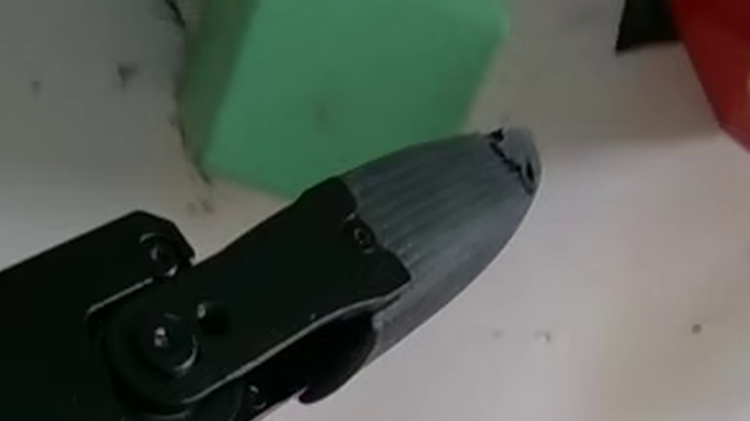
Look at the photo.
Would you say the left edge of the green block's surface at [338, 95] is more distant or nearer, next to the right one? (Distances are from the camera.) nearer
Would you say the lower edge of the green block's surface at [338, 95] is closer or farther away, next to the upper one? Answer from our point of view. farther away
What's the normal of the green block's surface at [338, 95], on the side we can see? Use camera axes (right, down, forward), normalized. (0.23, 0.41, -0.88)
